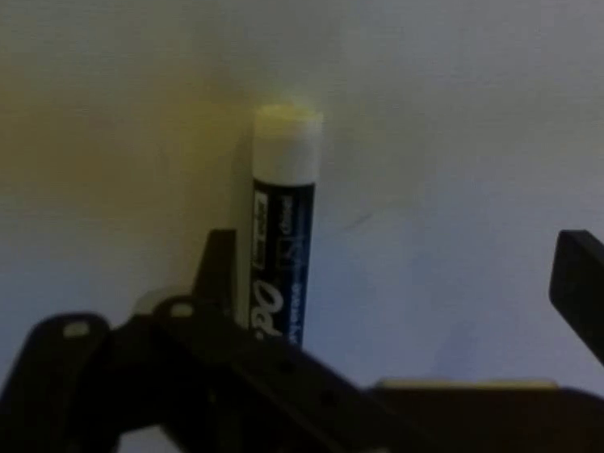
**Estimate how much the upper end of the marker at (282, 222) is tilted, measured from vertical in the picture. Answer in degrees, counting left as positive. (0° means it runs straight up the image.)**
-3

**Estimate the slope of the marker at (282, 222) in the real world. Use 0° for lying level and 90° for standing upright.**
0°

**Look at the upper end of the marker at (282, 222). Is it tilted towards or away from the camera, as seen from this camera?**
towards

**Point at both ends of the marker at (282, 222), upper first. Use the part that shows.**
(287, 105) and (276, 344)

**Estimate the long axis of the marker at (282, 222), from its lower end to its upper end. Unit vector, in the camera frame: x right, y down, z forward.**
x=0.05, y=-0.93, z=-0.35

